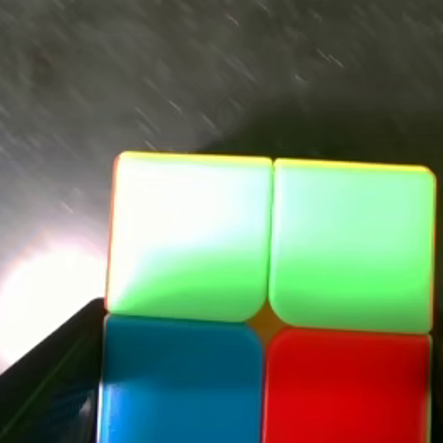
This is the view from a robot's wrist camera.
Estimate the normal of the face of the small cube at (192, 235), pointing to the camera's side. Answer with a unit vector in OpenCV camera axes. x=-0.11, y=0.01, z=-0.99
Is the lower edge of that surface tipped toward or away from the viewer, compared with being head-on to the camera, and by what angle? 2 degrees away from the viewer
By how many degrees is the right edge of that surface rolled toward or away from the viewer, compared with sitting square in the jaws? 1 degree toward the viewer
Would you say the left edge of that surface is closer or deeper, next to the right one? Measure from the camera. Deeper
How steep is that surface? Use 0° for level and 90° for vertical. 4 degrees
